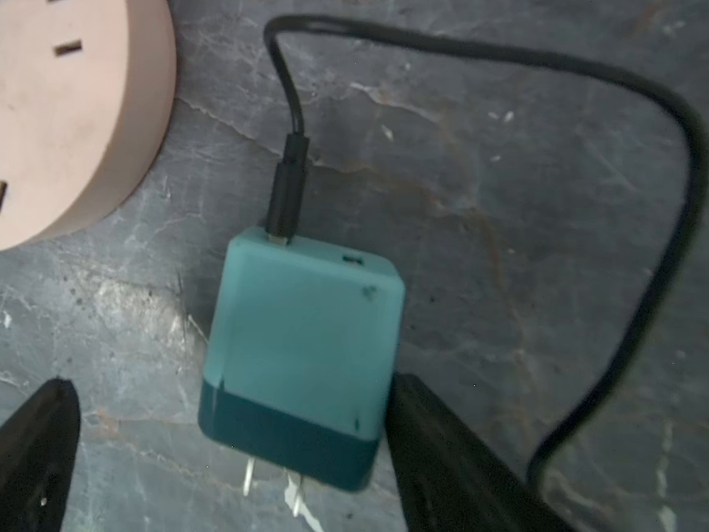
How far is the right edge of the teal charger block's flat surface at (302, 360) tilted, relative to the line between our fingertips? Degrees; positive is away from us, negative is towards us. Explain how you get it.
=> Normal (right, down, forward): [0.07, 0.20, -0.98]
Line between the fingertips: [0.96, -0.04, 0.29]
Result: -13
